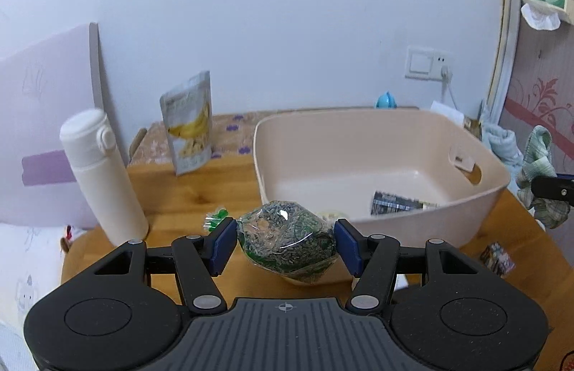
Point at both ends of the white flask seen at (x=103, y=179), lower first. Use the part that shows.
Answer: (x=134, y=244) and (x=79, y=112)
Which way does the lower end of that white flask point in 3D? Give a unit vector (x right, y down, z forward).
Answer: [-0.03, 0.77, 0.63]
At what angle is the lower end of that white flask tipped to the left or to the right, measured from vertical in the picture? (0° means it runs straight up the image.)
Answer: 23 deg right
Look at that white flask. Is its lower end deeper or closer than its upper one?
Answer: deeper
